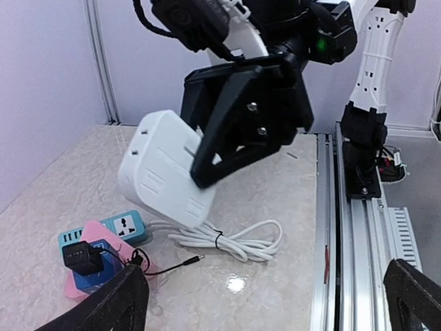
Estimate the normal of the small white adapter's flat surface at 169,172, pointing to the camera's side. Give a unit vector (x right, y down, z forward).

(0.77, 0.01, -0.64)

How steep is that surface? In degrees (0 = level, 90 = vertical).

74 degrees

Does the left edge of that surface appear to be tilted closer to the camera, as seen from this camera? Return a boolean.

True

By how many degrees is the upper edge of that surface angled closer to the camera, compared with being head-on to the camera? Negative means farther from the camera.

2

